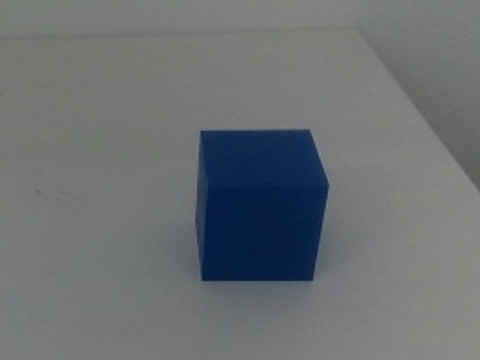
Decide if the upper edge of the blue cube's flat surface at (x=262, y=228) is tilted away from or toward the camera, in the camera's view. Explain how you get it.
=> Normal (right, down, forward): x=0.12, y=0.51, z=-0.85
Result: toward the camera
